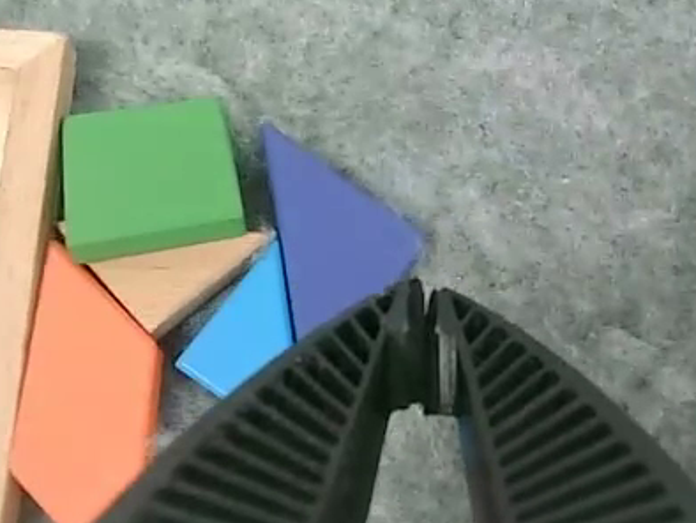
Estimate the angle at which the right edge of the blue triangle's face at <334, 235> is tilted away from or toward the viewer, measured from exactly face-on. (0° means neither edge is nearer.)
Away from the viewer by 3°.
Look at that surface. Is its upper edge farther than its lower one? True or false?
True.
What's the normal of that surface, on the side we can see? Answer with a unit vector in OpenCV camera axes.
(0.07, -0.26, -0.96)
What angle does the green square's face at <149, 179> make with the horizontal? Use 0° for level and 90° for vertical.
7°.
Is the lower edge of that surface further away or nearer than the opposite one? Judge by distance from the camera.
Nearer.
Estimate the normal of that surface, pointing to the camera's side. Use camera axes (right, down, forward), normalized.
(0.07, -0.36, -0.93)
